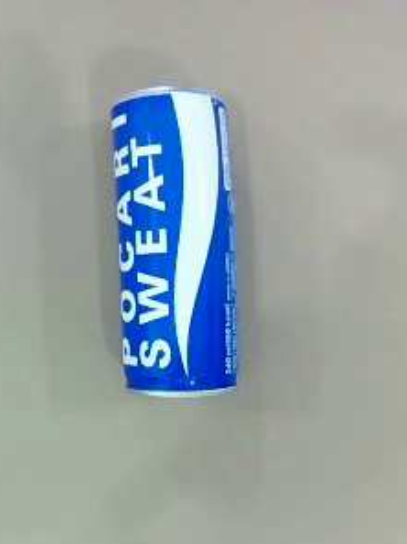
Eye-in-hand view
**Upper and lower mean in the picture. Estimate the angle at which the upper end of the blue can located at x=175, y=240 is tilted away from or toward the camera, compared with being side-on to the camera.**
away from the camera by 6 degrees

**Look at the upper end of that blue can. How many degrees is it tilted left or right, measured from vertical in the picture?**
left by 2 degrees

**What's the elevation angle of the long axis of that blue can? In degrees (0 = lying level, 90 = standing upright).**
0 degrees

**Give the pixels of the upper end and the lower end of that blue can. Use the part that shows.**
x=166, y=87 and x=177, y=394

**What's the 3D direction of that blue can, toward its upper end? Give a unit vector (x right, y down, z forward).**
(-0.01, -1.00, 0.05)

